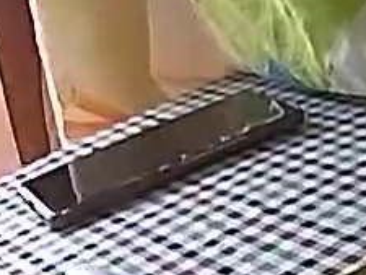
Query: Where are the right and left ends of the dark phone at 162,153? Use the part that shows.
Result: 296,98 and 31,211
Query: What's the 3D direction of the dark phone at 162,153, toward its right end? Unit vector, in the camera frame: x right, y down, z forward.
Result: (0.87, -0.33, 0.36)
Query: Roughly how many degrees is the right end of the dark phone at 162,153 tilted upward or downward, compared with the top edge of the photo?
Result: 23 deg up
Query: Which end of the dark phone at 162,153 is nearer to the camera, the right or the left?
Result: Left
